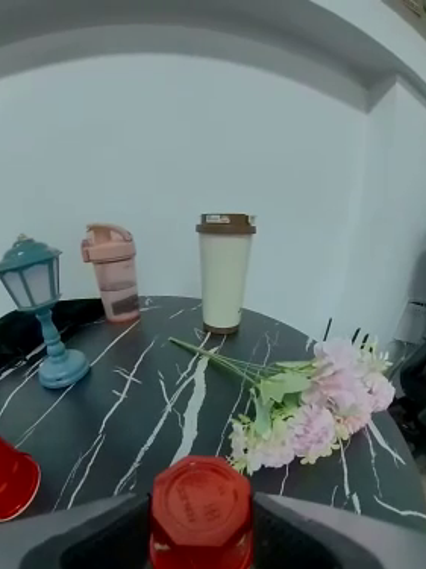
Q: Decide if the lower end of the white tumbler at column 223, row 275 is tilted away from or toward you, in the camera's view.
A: away
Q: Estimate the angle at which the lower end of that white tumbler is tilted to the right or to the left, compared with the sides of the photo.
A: 3° left
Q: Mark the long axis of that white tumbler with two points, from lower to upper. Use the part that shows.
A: column 219, row 333 and column 227, row 213
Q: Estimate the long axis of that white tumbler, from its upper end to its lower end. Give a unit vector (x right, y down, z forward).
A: (-0.03, 0.94, 0.35)
